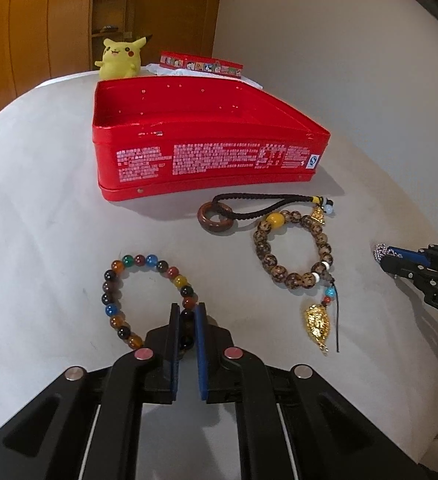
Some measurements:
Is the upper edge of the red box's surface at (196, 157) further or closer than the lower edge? Closer
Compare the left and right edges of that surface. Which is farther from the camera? Right
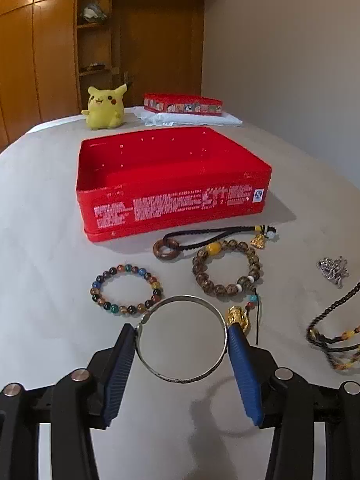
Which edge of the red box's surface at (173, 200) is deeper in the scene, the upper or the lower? Lower
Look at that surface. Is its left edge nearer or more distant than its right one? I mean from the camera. Nearer
